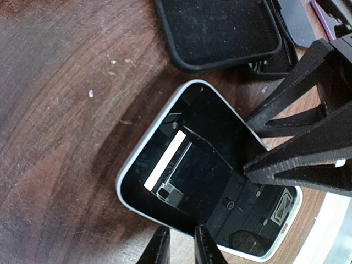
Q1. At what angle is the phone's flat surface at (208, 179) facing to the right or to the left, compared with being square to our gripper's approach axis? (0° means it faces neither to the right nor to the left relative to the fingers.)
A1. 26 deg right.

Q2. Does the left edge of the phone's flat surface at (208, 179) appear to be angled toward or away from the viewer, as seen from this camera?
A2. Toward.

